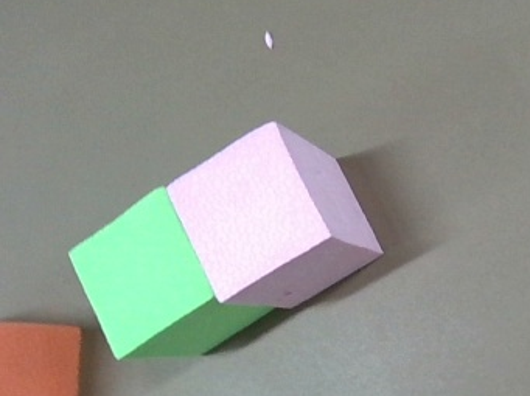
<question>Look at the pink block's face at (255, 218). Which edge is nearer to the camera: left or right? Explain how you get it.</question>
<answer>Normal (right, down, forward): x=-0.52, y=-0.20, z=-0.83
Result: Right.</answer>
